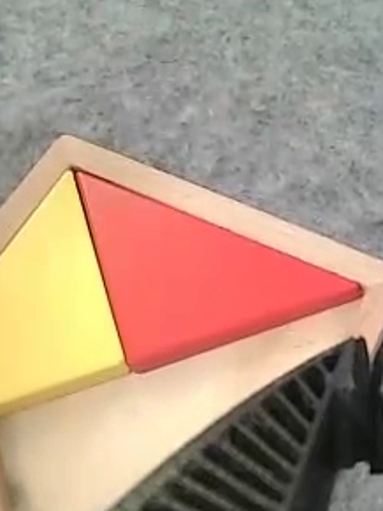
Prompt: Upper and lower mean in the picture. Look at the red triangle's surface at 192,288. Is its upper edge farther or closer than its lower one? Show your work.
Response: Normal (right, down, forward): (-0.15, -0.47, -0.87)
Result: Farther

